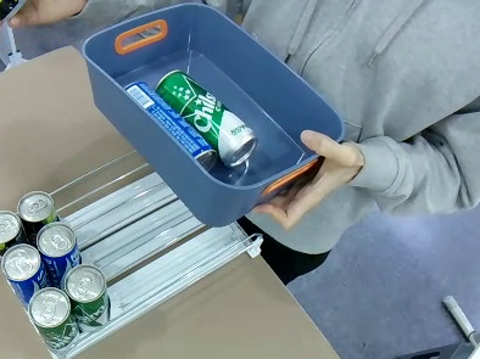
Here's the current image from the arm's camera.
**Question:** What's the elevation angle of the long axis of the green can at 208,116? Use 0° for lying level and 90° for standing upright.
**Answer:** 4 degrees

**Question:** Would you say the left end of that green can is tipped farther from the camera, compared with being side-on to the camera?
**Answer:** Yes

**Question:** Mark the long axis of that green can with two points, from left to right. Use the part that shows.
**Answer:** 164,76 and 250,157

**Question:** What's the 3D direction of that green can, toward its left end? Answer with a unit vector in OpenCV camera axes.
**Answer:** [-0.67, -0.71, 0.24]

